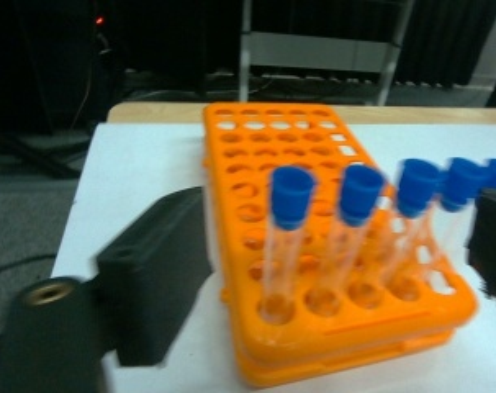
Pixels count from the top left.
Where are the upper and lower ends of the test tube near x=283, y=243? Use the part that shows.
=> x=293, y=167 and x=273, y=323
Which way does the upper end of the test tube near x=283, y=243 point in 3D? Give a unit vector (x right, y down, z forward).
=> (0.03, -0.78, -0.63)
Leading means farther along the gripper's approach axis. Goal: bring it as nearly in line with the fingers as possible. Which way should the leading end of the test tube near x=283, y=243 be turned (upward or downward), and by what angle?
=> Turn it up by 69 degrees.
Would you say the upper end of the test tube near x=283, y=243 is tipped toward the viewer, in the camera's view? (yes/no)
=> Yes.
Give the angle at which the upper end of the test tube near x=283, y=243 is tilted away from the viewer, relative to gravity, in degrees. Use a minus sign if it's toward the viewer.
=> -1
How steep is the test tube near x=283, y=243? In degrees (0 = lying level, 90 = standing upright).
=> 89 degrees.
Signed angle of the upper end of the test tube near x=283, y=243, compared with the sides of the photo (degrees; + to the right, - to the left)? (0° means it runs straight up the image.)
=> 7
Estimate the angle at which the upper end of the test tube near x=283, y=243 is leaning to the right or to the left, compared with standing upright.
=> Left by 1 degree.
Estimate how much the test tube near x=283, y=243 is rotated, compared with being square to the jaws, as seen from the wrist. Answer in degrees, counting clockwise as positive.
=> 8
